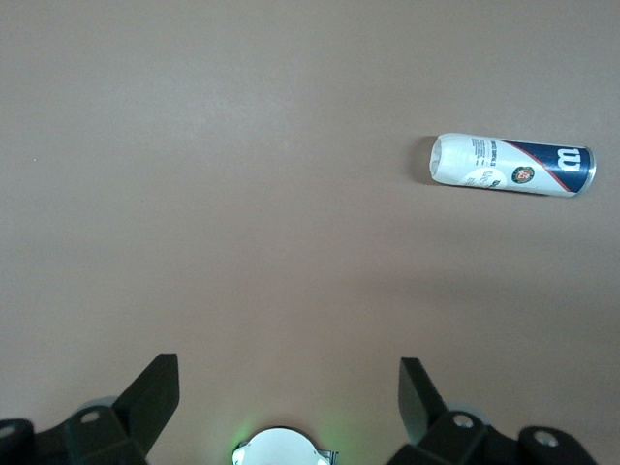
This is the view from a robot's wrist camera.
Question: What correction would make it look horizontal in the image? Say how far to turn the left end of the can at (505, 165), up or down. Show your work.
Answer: Ends: left (430, 157); right (594, 175)
Result: turn it down by 6 degrees

